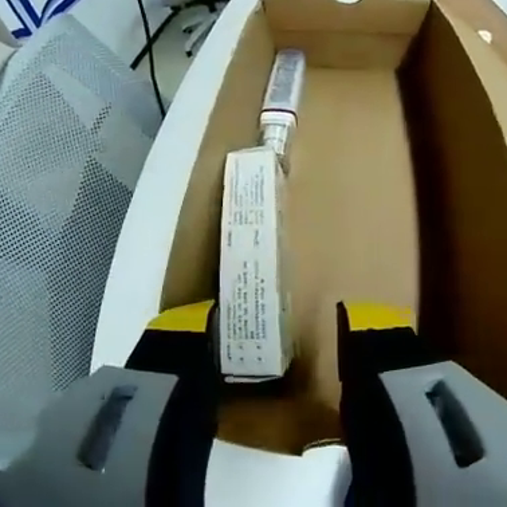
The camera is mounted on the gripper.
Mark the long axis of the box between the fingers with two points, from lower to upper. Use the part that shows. (255, 381) and (251, 147)
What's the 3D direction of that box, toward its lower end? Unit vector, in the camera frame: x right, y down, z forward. [0.01, 0.93, -0.36]
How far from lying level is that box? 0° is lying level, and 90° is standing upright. 6°
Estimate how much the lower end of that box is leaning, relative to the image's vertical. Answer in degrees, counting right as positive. 1
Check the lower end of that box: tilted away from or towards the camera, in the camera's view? towards
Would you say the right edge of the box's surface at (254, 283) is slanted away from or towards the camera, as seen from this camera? towards
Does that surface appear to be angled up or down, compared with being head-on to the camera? up
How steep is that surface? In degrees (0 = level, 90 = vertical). 8°
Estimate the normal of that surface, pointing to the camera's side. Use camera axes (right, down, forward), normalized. [-0.18, -0.36, -0.92]
